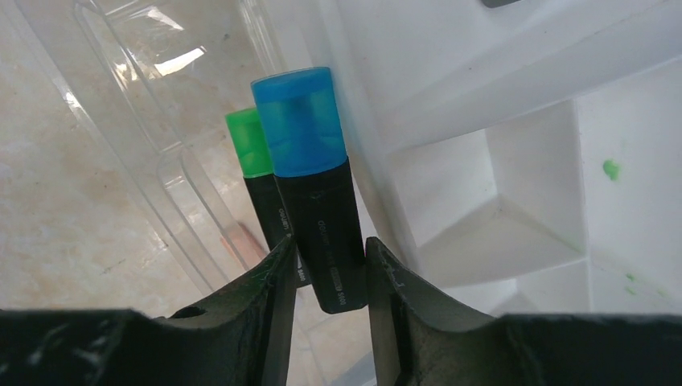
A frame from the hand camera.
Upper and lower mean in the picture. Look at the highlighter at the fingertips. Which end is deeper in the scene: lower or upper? The lower end.
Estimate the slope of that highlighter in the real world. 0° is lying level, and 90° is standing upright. 4 degrees.
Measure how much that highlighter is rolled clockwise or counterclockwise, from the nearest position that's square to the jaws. Counterclockwise by 12 degrees.
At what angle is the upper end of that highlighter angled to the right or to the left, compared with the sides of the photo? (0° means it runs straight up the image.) To the left by 14 degrees.
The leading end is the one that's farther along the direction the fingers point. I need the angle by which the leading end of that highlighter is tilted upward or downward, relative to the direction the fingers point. Upward by 66 degrees.
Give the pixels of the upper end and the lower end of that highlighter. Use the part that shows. x=286, y=72 and x=344, y=312
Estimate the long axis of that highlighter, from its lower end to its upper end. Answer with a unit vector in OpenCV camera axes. [-0.18, -0.88, -0.43]
